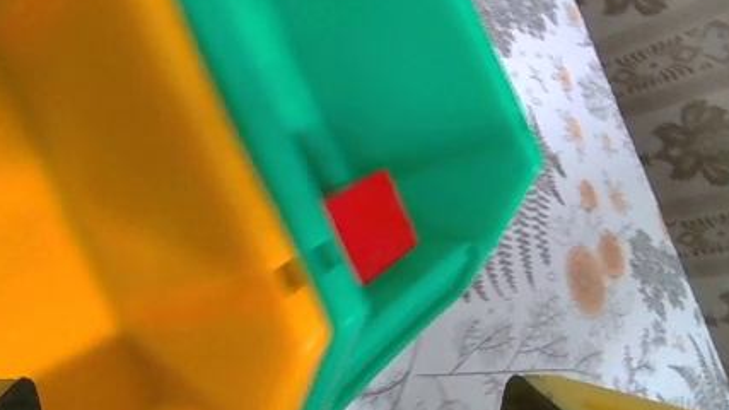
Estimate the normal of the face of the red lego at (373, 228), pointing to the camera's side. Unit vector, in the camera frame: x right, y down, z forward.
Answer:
[0.72, -0.22, -0.66]
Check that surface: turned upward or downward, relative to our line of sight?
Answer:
Up
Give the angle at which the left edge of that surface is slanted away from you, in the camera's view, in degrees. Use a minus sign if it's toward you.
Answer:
-48
